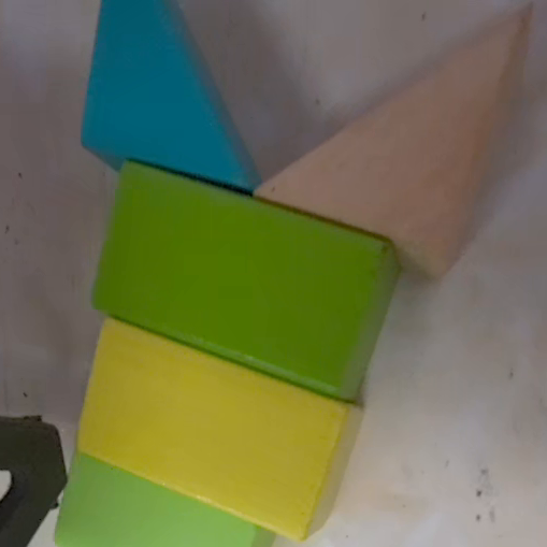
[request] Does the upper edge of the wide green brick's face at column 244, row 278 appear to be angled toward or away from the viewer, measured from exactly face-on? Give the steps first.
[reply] Normal (right, down, forward): x=-0.24, y=-0.20, z=-0.95
Result: away from the viewer
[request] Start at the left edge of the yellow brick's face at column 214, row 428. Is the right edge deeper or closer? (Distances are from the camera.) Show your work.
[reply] Normal (right, down, forward): x=-0.24, y=-0.20, z=-0.95
Result: closer
